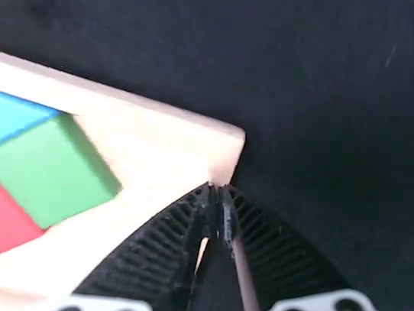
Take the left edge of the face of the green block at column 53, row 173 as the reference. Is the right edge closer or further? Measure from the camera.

Closer.

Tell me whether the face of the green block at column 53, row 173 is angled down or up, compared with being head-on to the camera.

Down.

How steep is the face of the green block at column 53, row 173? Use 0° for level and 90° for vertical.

2 deg.

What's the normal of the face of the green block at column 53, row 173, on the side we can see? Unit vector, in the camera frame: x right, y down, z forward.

(-0.09, 0.47, -0.88)

